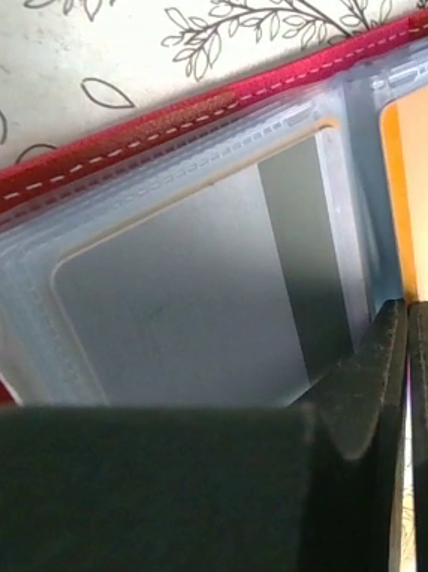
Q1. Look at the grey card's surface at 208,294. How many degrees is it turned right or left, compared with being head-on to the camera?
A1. right by 33 deg

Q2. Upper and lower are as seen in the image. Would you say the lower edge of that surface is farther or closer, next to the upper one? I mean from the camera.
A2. farther

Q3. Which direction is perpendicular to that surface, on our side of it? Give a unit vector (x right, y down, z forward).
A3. x=0.52, y=0.33, z=-0.79

